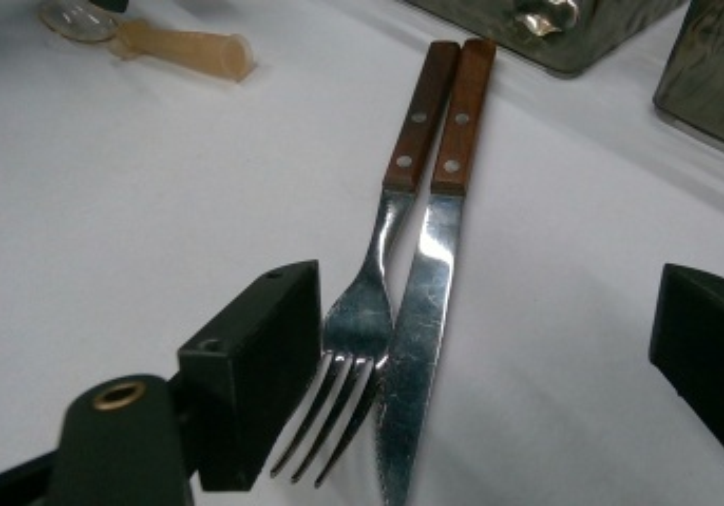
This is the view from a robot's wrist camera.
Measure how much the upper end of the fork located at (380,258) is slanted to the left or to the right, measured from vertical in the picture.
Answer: to the right by 16°
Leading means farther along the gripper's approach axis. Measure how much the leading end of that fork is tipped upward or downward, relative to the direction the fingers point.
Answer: upward by 40°
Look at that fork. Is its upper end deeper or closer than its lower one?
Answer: deeper
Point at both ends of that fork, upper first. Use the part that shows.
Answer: (442,38) and (316,487)
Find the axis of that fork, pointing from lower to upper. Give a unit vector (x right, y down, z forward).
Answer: [0.26, -0.84, 0.48]
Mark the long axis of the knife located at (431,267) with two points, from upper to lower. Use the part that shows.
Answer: (479,39) and (382,504)
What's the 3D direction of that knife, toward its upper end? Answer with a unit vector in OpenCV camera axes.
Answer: [0.25, -0.84, 0.48]
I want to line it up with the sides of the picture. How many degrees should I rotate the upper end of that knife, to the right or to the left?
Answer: turn it to the left by 12°
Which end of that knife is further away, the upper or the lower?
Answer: the upper end
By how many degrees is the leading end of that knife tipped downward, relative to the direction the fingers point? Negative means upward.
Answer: -40
